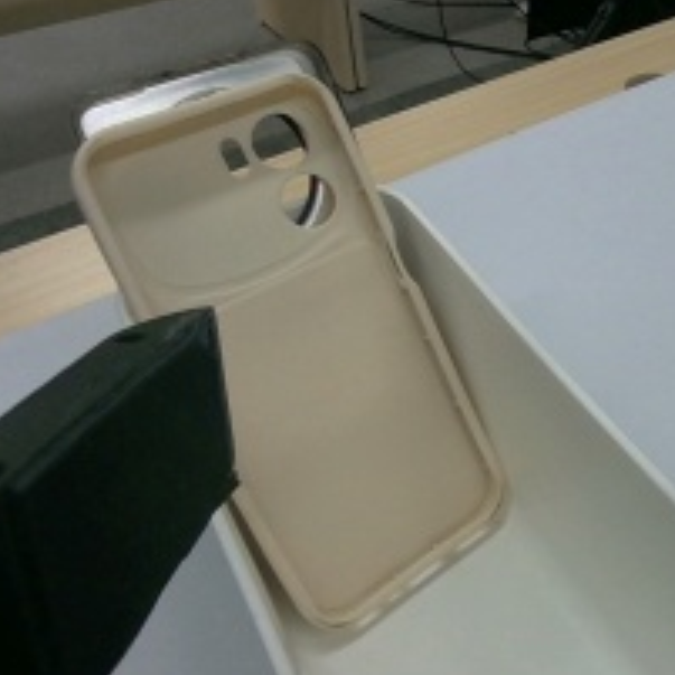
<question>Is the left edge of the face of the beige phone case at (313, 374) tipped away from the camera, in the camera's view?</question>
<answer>no</answer>
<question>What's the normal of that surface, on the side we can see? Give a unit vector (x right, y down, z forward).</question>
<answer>(0.24, 0.06, -0.97)</answer>
